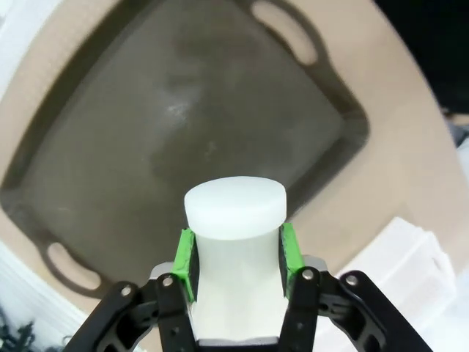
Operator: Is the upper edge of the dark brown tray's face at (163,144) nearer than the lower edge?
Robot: yep
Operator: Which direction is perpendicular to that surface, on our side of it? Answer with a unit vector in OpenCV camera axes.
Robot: [0.09, 0.29, -0.95]
